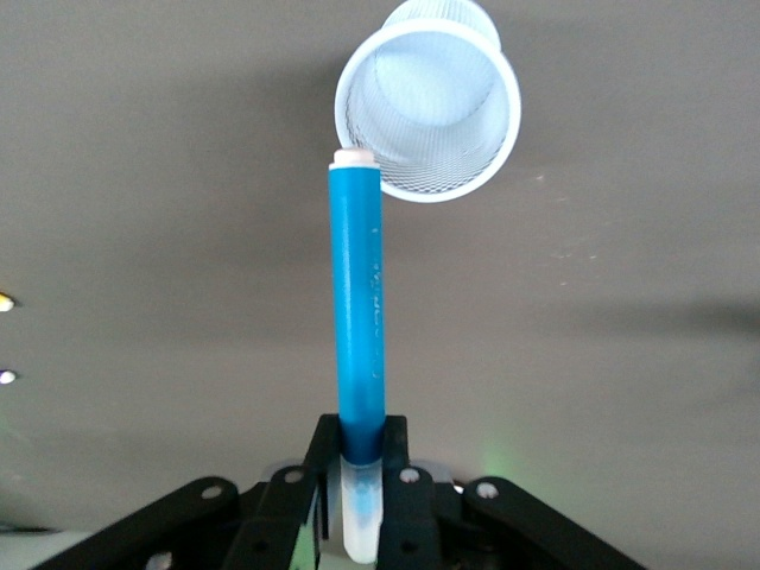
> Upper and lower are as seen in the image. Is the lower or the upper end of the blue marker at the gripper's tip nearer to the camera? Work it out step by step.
Ends: upper column 357, row 149; lower column 363, row 562
Axis, lower to upper (right, down, forward): (0.00, -0.98, -0.21)
Result: The upper end
